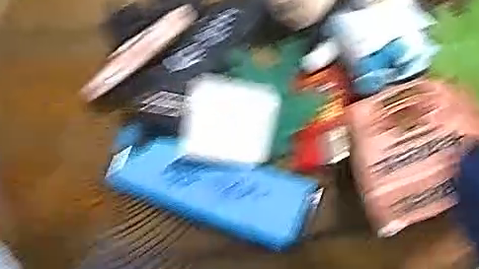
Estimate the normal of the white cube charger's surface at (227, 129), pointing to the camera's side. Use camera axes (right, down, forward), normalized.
(0.09, 0.23, -0.97)

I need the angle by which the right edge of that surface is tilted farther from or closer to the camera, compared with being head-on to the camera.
4 degrees farther

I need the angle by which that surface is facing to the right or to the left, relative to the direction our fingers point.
3 degrees right

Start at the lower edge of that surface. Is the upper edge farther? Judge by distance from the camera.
no

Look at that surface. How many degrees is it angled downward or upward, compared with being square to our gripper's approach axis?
16 degrees up

